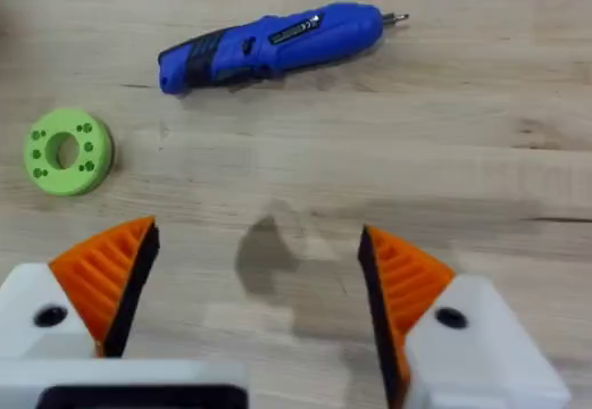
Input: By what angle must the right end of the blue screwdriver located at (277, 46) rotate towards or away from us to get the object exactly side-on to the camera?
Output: Turn it 4° away from us
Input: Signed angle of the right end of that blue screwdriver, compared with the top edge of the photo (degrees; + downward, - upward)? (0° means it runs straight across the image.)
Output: -13
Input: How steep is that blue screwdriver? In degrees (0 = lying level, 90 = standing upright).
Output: 2°
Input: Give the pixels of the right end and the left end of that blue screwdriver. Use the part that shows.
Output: (408, 16) and (156, 72)
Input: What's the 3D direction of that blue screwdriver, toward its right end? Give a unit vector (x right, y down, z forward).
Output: x=0.99, y=-0.14, z=-0.09
